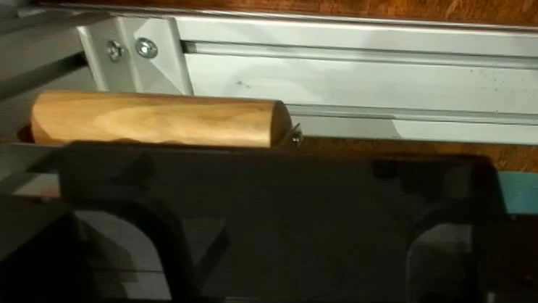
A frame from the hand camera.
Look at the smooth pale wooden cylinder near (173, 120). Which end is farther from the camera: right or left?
the left end
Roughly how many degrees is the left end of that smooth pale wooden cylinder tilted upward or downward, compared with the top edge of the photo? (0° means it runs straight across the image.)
upward by 2°
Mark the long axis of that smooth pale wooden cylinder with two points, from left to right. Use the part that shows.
(29, 115) and (291, 125)
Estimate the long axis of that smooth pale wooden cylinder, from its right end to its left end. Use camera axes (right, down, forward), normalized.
(-0.96, 0.00, 0.29)
